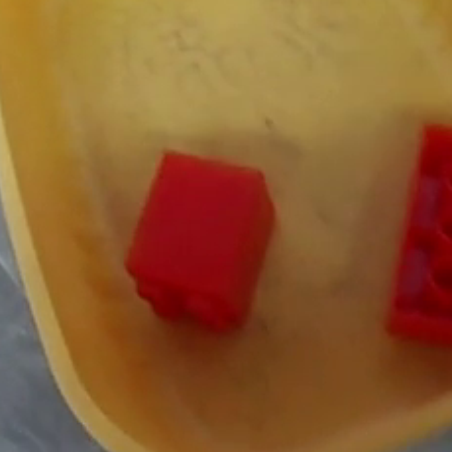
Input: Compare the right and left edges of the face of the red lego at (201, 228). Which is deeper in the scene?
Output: Left.
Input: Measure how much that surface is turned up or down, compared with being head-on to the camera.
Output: Up by 24°.
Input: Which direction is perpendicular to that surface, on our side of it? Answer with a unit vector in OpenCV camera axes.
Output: [-0.18, -0.40, -0.90]
